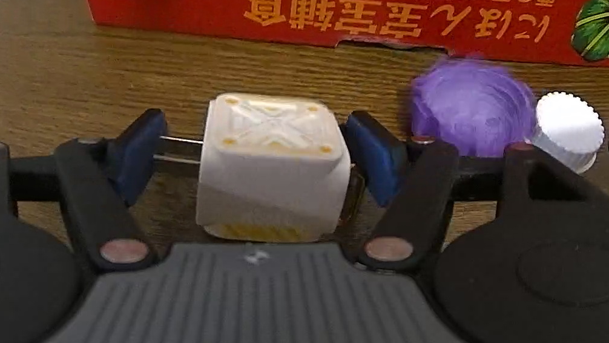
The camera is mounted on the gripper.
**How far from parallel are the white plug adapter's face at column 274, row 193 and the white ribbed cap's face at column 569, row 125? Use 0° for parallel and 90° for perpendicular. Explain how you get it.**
Normal (right, down, forward): [0.04, 0.55, -0.83]
Other normal: [0.06, -0.53, -0.85]
Result: 66 degrees.

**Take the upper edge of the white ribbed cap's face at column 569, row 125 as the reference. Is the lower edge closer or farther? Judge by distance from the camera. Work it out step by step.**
Normal (right, down, forward): [0.06, -0.53, -0.85]
Result: Closer.

